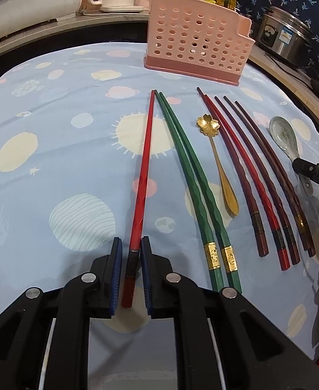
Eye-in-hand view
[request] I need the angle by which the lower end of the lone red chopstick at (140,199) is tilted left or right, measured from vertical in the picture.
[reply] left by 7°
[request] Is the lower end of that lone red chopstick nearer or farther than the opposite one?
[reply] nearer
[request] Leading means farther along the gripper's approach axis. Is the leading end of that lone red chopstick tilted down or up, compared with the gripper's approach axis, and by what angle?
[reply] up by 46°
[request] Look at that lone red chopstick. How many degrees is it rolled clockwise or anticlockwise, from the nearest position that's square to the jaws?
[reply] clockwise by 11°
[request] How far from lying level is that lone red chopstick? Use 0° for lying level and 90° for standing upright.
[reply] 1°
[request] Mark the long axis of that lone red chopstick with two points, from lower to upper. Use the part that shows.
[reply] (126,308) and (153,89)
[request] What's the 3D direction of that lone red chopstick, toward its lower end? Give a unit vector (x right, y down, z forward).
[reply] (-0.06, 0.87, -0.49)
